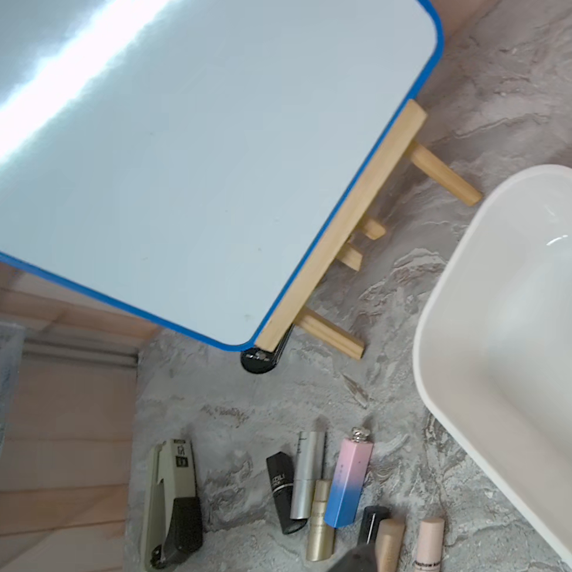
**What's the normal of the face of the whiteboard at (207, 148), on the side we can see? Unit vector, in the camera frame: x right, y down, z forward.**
(-0.17, 0.44, -0.88)

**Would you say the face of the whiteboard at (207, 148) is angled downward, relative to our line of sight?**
Yes.

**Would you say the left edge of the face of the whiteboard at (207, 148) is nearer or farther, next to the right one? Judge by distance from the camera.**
Farther.

